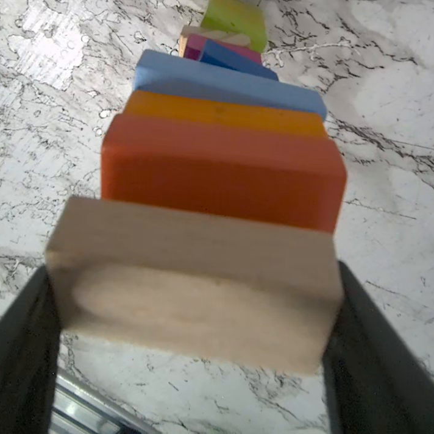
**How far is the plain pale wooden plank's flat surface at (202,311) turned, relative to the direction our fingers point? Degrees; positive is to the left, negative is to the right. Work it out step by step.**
Normal (right, down, forward): (-0.05, 0.70, -0.72)
Fingers: (-0.05, -0.73, 0.68)
Result: 6

